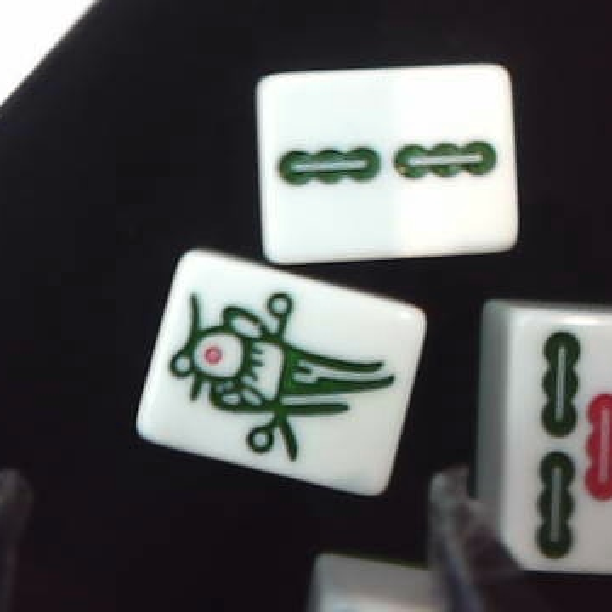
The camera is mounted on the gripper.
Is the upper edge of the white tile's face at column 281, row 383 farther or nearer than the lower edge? Nearer
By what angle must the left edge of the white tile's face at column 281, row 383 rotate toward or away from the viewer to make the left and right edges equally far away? 0°
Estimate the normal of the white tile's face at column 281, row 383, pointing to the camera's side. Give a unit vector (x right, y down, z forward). x=0.03, y=0.10, z=-0.99
